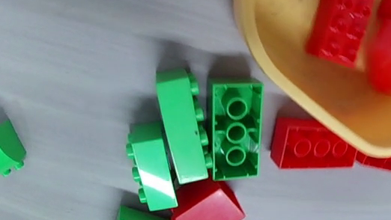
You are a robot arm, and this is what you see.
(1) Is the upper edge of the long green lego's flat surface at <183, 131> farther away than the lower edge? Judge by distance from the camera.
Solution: nope
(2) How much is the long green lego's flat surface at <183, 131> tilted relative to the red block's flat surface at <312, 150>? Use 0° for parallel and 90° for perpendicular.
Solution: 1°
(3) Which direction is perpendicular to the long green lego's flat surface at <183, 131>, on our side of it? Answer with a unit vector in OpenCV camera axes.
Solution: [0.12, 0.27, -0.96]
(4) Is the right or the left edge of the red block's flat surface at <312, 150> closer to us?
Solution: the left edge
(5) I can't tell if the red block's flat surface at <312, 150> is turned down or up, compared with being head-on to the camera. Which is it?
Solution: down
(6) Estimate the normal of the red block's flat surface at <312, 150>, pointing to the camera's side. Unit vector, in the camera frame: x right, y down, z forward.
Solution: [0.11, 0.26, -0.96]
